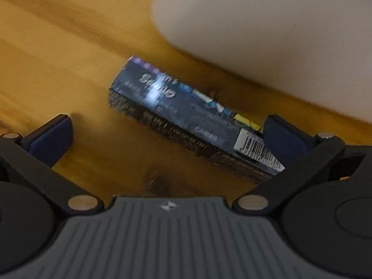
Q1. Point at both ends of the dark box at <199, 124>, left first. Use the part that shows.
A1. <117, 75> and <282, 169>

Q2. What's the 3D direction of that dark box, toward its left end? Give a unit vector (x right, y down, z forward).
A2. (-0.86, -0.50, -0.13)

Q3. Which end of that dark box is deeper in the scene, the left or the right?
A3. the right end

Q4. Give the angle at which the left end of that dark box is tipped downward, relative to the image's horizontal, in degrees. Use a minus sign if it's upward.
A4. -30

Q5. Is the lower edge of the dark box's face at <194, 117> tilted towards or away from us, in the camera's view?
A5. towards us

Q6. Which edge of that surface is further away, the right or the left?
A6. the right edge

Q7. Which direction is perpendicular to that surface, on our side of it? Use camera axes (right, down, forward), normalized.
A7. (0.24, -0.14, -0.96)

